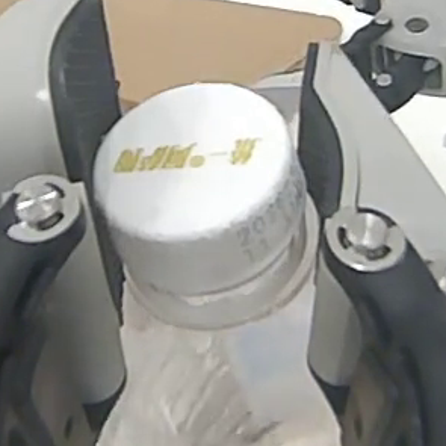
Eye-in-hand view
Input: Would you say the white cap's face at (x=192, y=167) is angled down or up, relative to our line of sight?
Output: up
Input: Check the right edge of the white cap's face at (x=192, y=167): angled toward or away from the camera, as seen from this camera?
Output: toward the camera
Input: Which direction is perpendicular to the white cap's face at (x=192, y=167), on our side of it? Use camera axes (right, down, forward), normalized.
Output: [-0.18, -0.50, -0.85]
